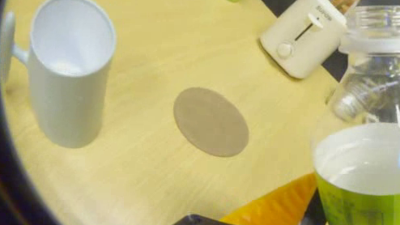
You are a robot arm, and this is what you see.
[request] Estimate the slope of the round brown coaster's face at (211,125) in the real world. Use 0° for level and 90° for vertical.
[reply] 1 degree
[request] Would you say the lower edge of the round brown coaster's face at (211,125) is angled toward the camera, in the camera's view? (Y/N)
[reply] Y
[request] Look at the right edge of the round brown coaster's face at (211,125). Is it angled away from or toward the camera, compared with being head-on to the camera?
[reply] Away
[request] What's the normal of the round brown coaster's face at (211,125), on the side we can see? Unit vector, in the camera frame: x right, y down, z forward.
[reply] x=0.48, y=-0.58, z=-0.66
